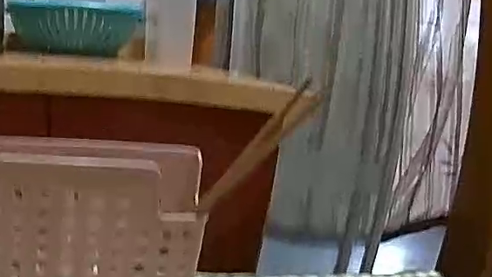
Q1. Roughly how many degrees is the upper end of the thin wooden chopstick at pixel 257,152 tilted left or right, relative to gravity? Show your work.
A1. Ends: upper 313,91; lower 198,212
Axis, lower to upper (right, down, forward): (0.67, -0.69, -0.27)
Up: (0.16, -0.98, -0.16)
Result: right by 34°

